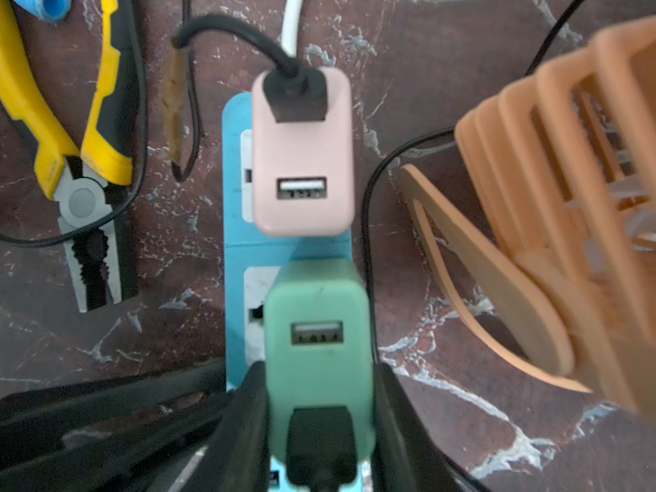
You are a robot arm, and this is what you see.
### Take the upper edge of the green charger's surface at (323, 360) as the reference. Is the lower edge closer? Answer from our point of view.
no

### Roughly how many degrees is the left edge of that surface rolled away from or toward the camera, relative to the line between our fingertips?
3 degrees away

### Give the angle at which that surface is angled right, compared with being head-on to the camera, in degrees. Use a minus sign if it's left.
-3

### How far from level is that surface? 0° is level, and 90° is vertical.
1 degree

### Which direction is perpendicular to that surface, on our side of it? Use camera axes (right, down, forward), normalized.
[-0.03, 0.09, -1.00]

